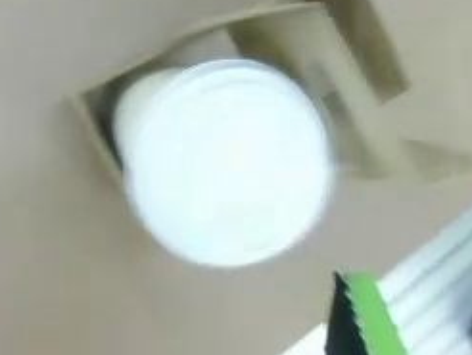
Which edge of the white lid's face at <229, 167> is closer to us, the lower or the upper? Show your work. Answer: Normal (right, down, forward): x=0.24, y=0.18, z=-0.95
Result: Upper.
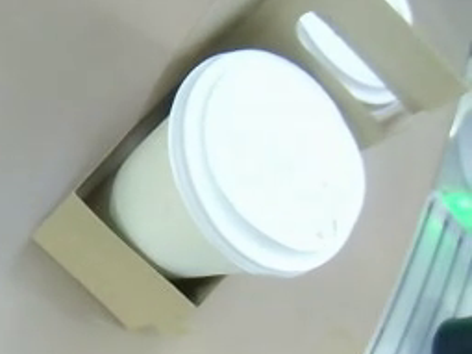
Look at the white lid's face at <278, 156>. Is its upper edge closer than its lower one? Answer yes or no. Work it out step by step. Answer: Normal (right, down, forward): x=0.50, y=-0.27, z=-0.82
Result: No.
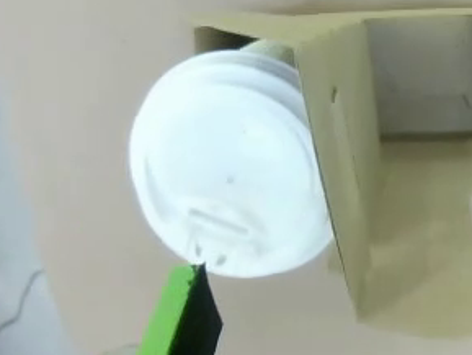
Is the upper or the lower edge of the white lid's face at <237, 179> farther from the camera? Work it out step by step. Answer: Normal (right, down, forward): x=-0.31, y=0.37, z=-0.87
Result: Lower.
